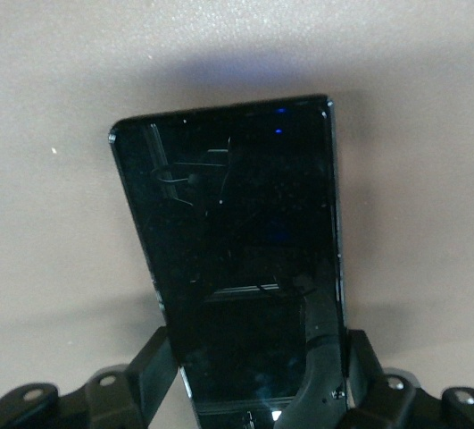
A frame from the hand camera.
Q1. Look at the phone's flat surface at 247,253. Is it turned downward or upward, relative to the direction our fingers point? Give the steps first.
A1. Normal (right, down, forward): x=-0.16, y=0.36, z=-0.92
Fingers: x=0.14, y=-0.11, z=0.98
Result: Down.

